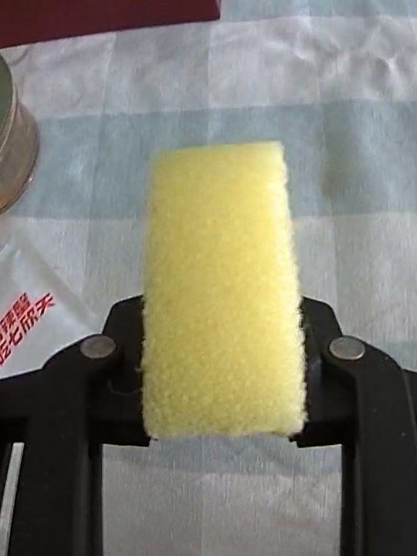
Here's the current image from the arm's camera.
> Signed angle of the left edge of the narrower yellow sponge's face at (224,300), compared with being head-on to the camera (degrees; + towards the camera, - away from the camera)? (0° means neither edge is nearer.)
-2
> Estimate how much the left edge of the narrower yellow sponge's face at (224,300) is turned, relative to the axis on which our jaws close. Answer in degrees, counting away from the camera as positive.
3
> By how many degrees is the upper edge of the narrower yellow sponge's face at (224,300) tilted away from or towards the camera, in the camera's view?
16 degrees away.
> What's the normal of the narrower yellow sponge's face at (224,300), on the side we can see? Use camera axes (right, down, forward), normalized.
[-0.07, -0.32, -0.95]
